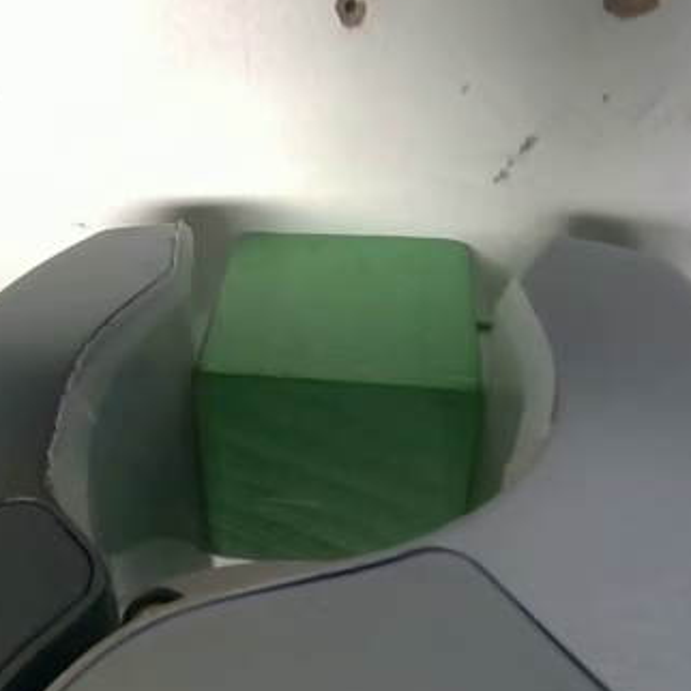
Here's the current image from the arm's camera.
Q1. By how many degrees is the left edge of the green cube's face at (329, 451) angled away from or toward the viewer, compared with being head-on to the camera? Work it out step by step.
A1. Normal (right, down, forward): (-0.05, 0.50, -0.87)
Result: 5 degrees away from the viewer.

